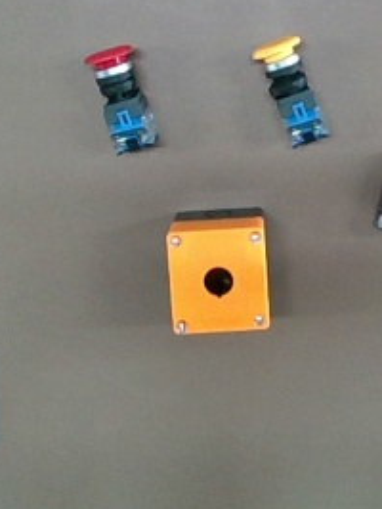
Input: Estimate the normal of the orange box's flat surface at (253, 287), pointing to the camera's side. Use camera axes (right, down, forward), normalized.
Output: [-0.08, 0.31, -0.95]
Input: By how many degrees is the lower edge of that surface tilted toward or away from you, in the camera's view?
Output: away from me by 20°
